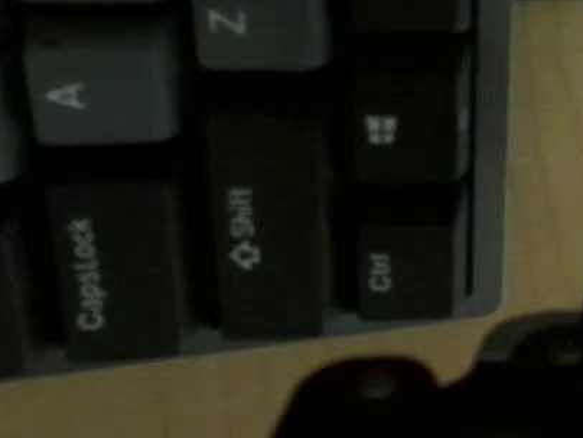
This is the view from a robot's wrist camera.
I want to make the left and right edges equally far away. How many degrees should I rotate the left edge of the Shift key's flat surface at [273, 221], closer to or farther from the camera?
Turn it closer to the camera by 3°
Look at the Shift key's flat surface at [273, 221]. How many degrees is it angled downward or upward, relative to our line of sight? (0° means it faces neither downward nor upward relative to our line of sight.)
Down by 29°
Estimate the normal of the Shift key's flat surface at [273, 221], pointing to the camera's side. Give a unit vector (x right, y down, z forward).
(-0.03, 0.48, -0.88)
